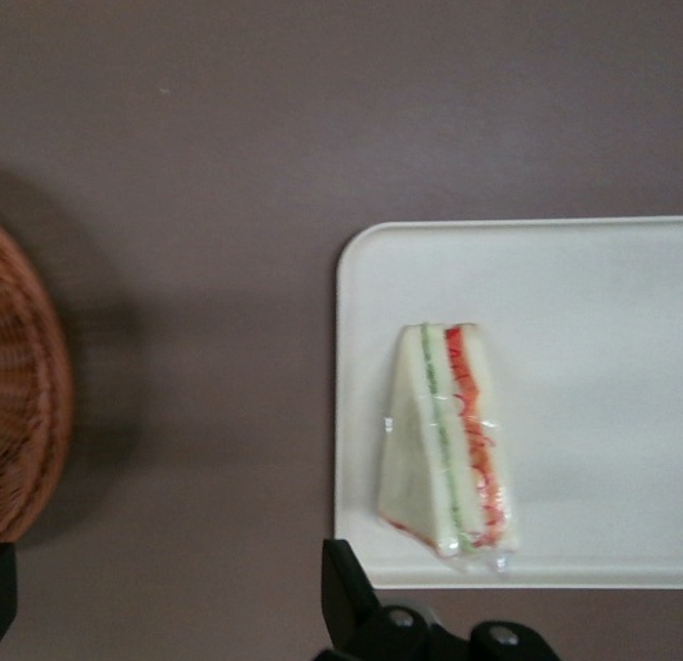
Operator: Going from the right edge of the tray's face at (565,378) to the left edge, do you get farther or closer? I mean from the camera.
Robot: Closer.
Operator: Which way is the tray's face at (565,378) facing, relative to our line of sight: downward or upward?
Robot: Downward.
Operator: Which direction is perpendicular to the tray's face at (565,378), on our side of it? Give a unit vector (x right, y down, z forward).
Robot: x=0.14, y=0.18, z=-0.97
